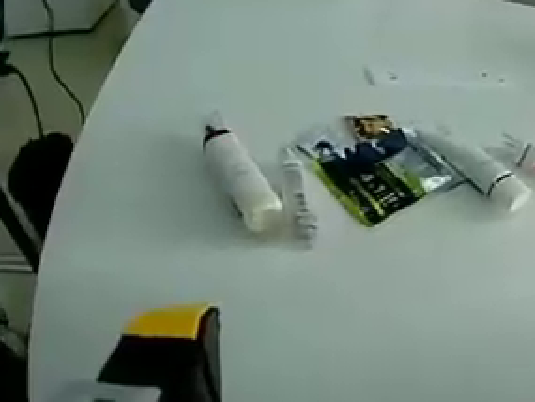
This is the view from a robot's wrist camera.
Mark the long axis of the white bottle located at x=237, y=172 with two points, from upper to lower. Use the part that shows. x=205, y=117 and x=272, y=226
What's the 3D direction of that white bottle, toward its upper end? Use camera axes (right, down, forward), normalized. (-0.46, -0.65, 0.60)
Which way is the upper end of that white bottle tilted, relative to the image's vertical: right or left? left
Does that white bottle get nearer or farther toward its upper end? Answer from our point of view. farther
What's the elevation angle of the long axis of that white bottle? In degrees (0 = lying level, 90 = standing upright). 1 degree
